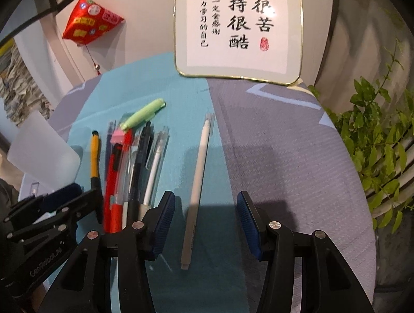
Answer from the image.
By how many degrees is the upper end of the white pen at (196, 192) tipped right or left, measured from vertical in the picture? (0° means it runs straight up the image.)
9° right

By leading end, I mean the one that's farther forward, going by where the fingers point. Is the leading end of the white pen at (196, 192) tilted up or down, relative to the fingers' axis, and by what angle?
44° up

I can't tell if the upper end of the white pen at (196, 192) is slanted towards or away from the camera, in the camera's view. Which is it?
away

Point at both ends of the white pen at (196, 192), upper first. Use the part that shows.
(208, 114) and (184, 269)

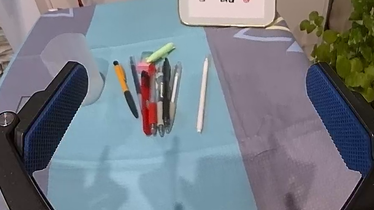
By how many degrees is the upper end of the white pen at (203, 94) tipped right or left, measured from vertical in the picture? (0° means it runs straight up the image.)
6° right

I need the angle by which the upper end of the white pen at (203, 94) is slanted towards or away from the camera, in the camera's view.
39° away

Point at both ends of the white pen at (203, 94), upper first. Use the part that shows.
(207, 56) and (199, 132)

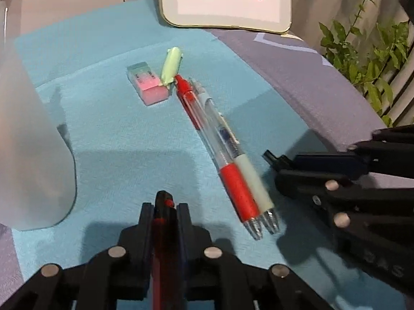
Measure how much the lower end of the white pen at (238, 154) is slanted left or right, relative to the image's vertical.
30° right

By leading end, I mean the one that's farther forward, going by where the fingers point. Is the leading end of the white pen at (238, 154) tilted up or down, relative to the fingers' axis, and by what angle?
43° up

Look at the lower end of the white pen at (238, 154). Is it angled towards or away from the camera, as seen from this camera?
towards

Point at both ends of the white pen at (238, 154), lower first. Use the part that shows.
(278, 231) and (192, 79)

